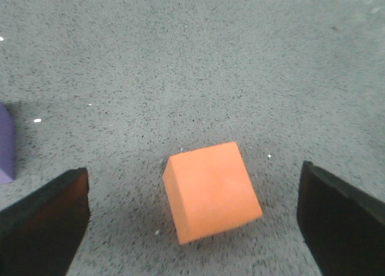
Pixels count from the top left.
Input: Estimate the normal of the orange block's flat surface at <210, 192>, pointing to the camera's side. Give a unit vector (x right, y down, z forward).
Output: (0.20, -0.43, -0.88)
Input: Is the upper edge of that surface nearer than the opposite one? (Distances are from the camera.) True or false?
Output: False.
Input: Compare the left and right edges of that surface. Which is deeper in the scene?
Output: The right edge.
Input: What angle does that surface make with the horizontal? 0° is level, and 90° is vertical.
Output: 1 degree.
